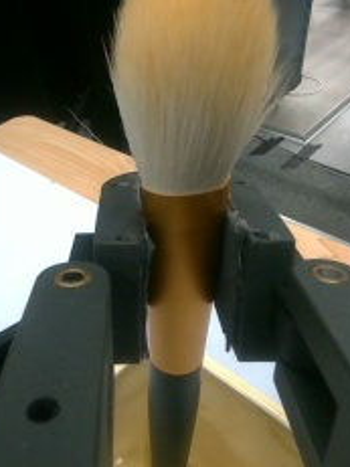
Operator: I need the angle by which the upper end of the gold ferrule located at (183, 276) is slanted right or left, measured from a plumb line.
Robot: Right by 5°
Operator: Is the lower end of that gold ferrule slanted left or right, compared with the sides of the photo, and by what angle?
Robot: Left by 5°
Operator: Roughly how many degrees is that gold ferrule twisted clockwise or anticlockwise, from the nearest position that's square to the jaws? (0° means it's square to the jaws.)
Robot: Clockwise by 1°
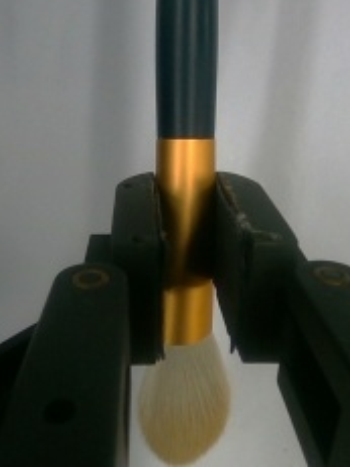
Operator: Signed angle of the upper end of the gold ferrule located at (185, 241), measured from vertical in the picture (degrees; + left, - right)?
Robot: 1
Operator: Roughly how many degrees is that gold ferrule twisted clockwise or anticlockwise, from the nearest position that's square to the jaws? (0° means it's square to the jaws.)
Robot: Anticlockwise by 3°
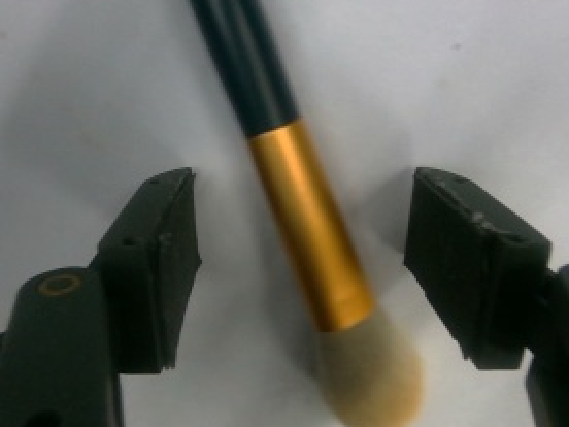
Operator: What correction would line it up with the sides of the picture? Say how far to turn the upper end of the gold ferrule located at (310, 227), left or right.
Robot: Turn it right by 20°
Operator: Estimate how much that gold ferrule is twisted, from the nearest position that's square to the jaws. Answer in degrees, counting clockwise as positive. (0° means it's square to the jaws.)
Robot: -21
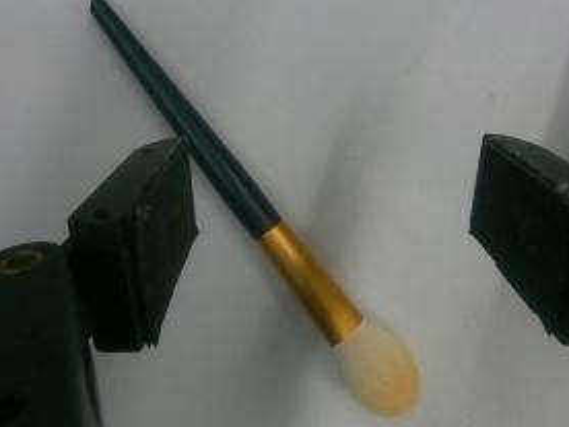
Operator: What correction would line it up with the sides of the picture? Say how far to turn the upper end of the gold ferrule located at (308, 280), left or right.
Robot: Turn it right by 37°
